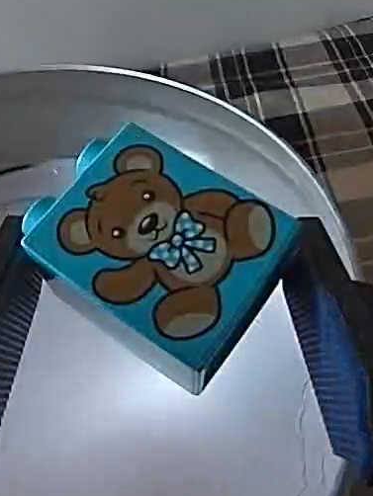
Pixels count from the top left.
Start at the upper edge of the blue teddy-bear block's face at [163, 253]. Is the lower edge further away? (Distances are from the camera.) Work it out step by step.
Normal (right, down, forward): [0.10, -0.28, -0.95]
Result: No

